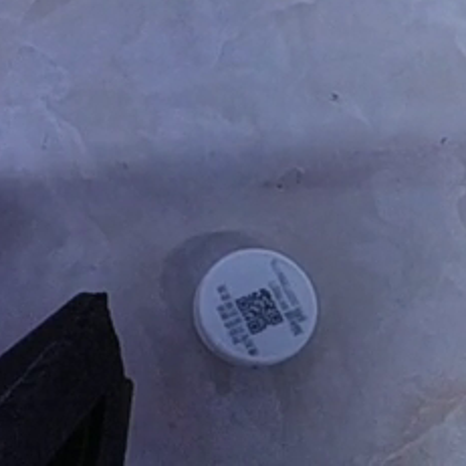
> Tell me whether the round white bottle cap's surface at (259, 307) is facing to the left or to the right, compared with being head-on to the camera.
To the right
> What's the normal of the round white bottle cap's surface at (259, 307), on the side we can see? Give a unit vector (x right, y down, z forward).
(0.13, -0.20, -0.97)
